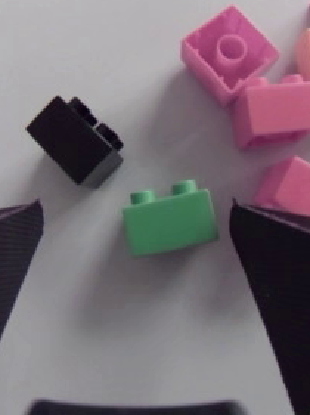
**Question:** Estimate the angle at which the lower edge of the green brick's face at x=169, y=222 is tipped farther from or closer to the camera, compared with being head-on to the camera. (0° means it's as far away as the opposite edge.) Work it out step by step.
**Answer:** Normal (right, down, forward): [-0.04, -0.01, -1.00]
Result: 2° farther

